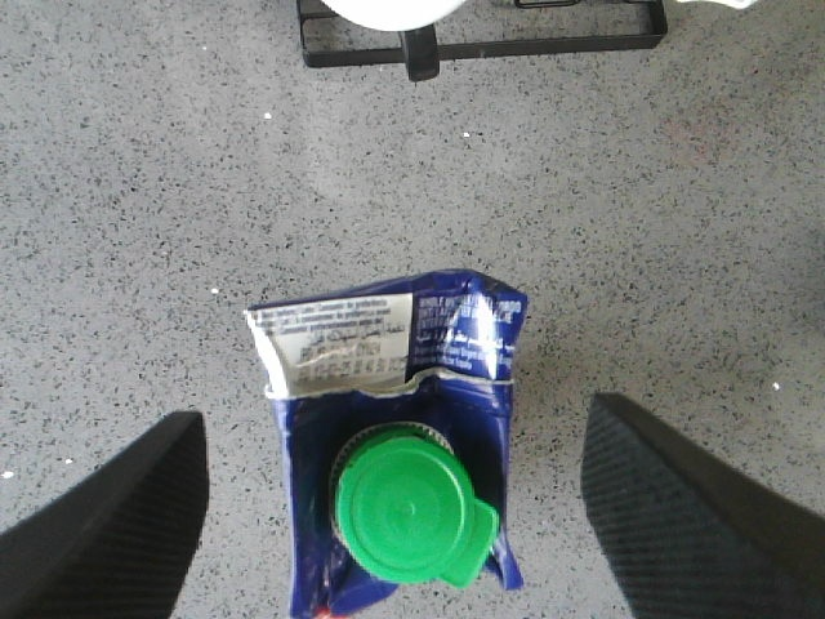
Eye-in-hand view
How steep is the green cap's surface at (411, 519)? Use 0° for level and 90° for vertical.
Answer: 13 degrees.
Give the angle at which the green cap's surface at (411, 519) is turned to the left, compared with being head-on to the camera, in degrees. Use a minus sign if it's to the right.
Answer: 6
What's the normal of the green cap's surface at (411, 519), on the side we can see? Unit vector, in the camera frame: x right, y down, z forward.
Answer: [-0.11, -0.25, -0.96]
